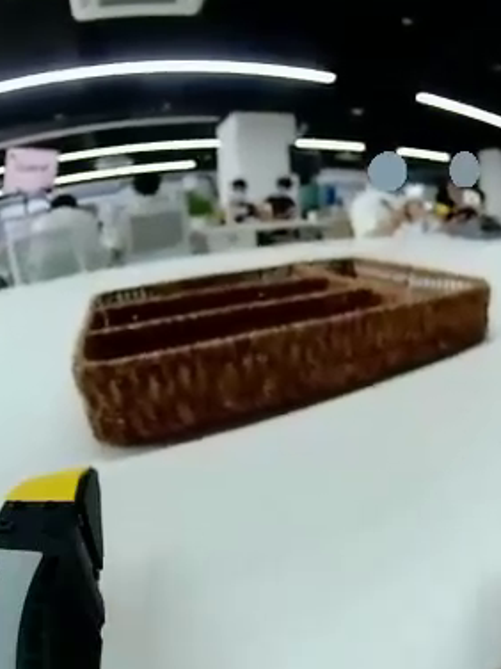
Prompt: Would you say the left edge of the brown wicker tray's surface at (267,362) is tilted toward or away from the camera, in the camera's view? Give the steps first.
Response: Normal (right, down, forward): (0.34, 0.23, -0.91)
Result: toward

